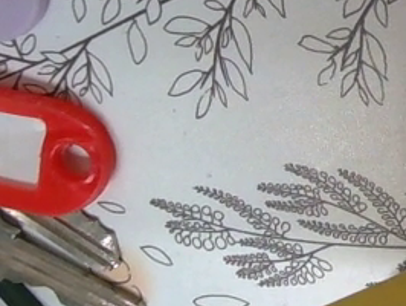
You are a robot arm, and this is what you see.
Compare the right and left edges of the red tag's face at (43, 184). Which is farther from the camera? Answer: the left edge
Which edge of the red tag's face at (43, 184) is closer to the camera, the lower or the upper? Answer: the upper edge
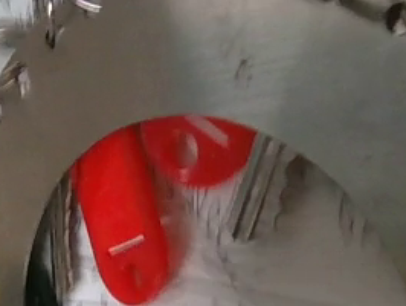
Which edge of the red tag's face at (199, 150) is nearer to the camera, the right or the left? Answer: the right edge
